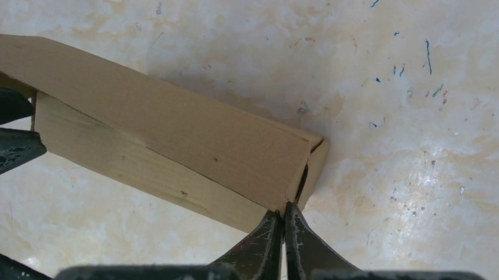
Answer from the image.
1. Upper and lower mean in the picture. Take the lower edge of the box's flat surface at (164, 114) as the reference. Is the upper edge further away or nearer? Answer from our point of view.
further away
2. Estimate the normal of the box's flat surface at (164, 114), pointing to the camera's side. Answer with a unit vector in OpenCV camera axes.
[0.11, -0.79, -0.60]
